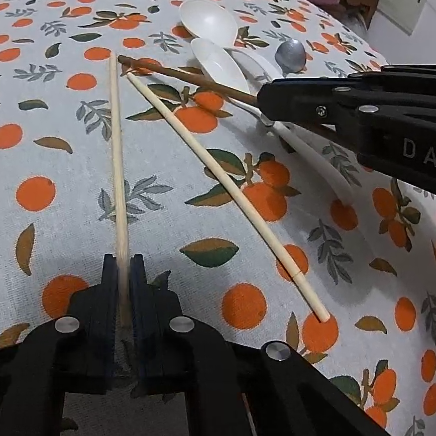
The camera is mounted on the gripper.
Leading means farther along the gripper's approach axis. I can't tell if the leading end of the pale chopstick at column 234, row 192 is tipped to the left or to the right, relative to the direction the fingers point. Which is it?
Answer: Left.
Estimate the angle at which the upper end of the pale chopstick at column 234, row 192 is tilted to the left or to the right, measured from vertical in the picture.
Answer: Left by 39 degrees.
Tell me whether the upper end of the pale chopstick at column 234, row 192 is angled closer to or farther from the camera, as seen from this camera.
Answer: Farther.
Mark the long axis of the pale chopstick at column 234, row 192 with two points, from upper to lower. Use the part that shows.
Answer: column 128, row 72 and column 327, row 320
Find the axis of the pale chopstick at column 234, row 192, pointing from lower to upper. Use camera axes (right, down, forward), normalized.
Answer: x=-0.59, y=-0.77, z=0.25
